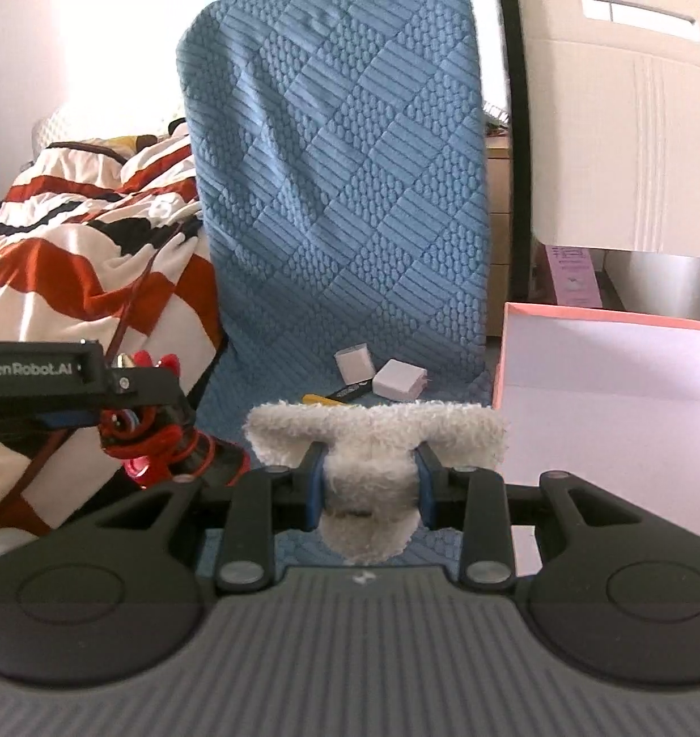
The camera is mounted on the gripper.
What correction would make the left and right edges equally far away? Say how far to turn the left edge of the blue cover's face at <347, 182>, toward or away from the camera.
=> turn it toward the camera by 14 deg
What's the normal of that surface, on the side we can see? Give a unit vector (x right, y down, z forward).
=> (-0.24, 0.49, -0.84)
